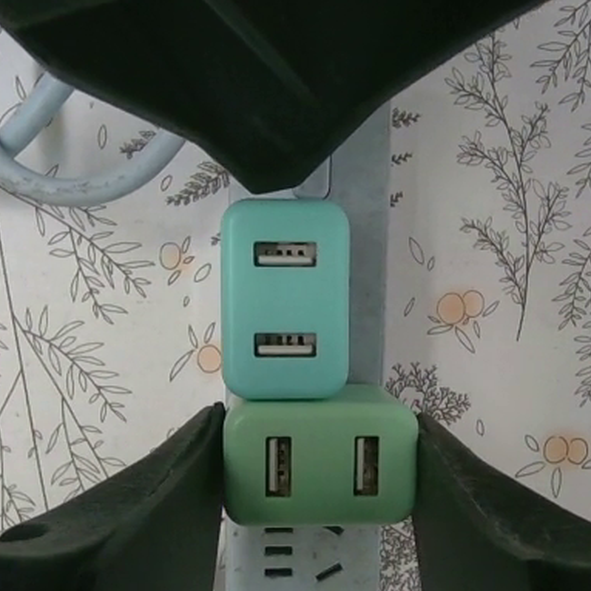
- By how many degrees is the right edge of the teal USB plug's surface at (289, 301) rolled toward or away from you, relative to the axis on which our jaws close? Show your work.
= Normal (right, down, forward): (-0.01, -0.01, -1.00)
Line between the fingertips: (1.00, 0.00, -0.05)
Result: away by 3°
